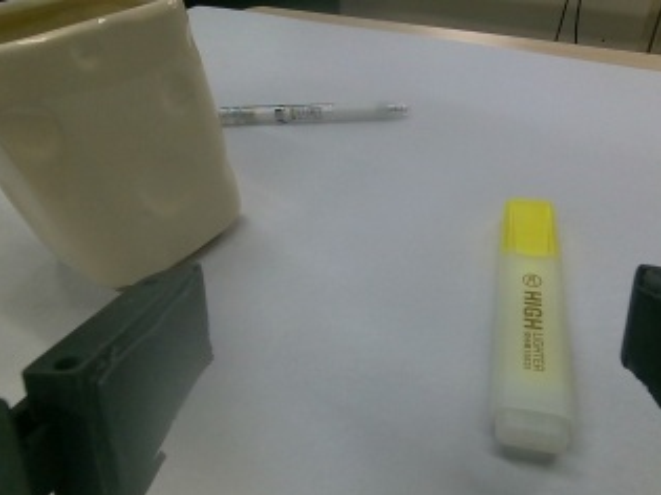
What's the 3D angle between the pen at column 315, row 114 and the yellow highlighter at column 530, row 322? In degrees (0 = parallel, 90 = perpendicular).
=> 82 degrees
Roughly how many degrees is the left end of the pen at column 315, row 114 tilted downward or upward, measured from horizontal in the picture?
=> 1 degree down
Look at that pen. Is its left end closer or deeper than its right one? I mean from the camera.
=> deeper
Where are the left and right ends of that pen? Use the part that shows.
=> column 219, row 115 and column 408, row 112
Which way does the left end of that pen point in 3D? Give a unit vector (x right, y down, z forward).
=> (-0.98, -0.01, 0.19)
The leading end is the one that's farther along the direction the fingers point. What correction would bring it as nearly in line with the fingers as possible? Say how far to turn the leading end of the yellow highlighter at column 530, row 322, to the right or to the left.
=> turn it 14 degrees left
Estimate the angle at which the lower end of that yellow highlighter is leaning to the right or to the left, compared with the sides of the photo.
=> 2 degrees right
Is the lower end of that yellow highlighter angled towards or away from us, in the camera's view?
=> towards
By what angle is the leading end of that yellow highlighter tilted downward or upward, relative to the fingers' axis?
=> 25 degrees up
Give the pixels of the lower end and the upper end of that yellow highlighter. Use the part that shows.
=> column 535, row 458 and column 526, row 197
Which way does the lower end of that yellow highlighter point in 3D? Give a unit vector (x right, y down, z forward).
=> (-0.29, 0.65, -0.71)
